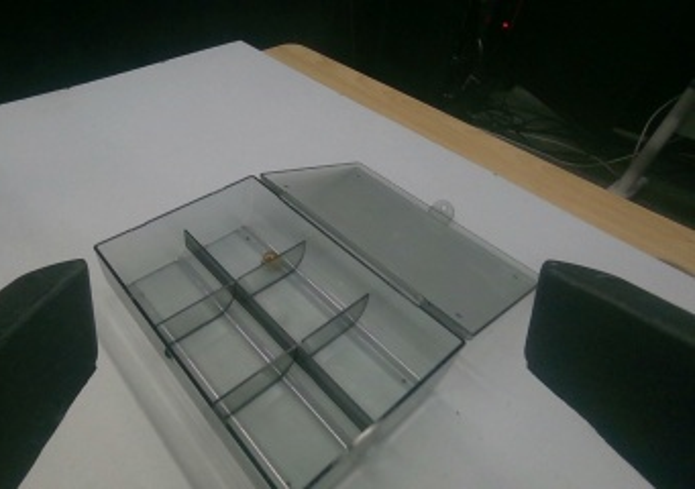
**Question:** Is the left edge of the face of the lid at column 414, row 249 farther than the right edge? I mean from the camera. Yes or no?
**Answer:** no

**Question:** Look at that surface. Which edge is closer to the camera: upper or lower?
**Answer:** lower

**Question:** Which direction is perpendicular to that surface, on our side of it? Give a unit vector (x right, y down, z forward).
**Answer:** (0.17, -0.71, -0.68)

